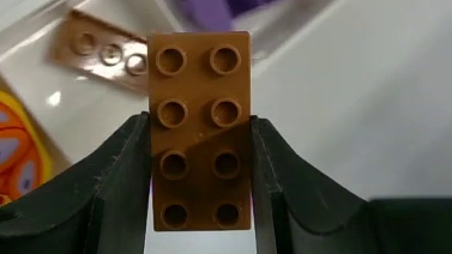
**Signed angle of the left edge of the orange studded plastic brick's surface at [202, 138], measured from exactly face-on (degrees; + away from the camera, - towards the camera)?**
0

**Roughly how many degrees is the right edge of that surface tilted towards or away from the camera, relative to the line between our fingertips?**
Away from the camera by 2 degrees.

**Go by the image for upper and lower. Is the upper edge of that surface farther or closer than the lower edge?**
Closer.

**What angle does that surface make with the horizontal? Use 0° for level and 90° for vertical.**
27 degrees.

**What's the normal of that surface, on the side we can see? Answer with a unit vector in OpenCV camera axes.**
[0.05, 0.33, -0.94]

